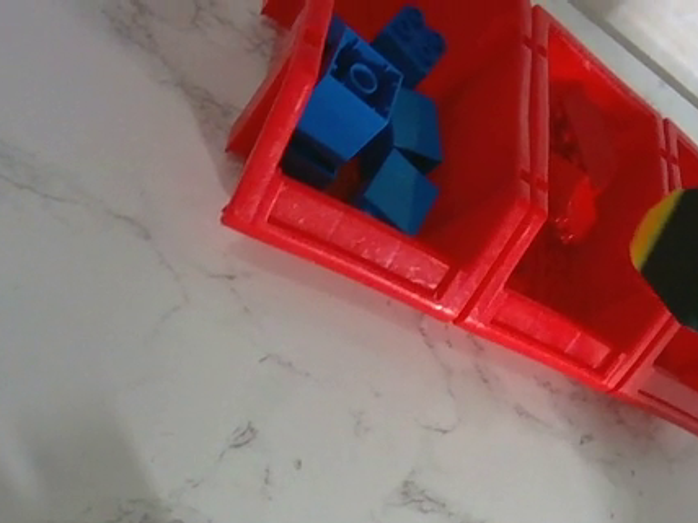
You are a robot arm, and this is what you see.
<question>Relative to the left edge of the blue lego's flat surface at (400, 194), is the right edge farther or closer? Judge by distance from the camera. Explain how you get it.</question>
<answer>Normal (right, down, forward): [0.49, -0.38, -0.79]
Result: Farther</answer>
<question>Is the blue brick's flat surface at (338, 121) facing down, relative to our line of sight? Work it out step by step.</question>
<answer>Normal (right, down, forward): [-0.17, 0.81, -0.57]
Result: Yep</answer>
